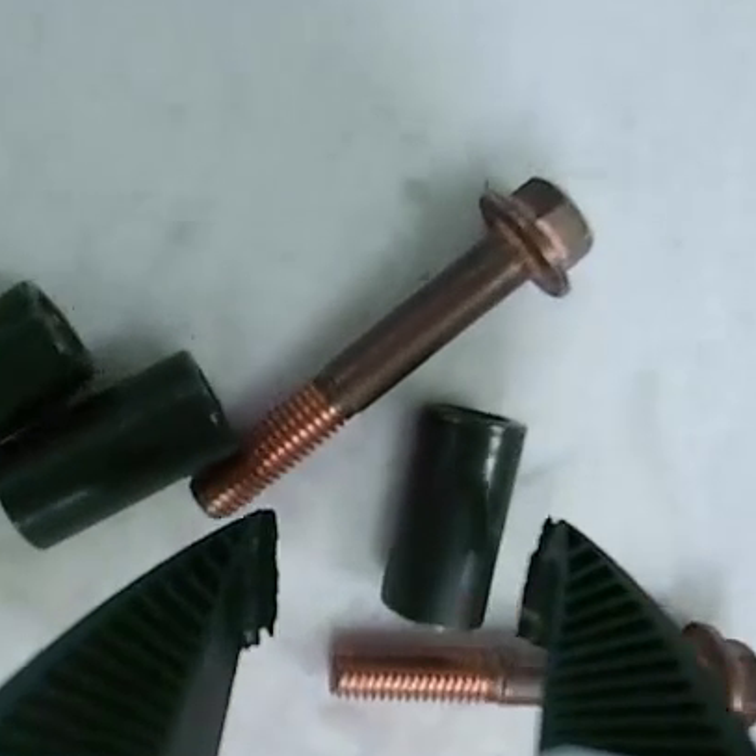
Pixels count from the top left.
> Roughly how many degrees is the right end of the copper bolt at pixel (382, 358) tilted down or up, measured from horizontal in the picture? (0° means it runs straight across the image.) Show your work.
Ends: right (574, 204); left (200, 505)
Result: Up by 39 degrees
